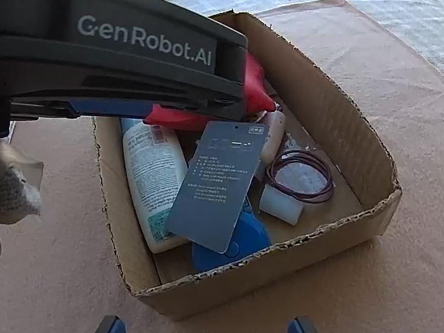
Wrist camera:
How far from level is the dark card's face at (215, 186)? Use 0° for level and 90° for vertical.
11 degrees
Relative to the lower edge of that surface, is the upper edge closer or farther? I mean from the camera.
farther
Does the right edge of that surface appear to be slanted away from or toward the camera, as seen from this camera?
toward the camera
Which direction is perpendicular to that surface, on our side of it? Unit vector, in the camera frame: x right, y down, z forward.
x=-0.33, y=-0.51, z=-0.79
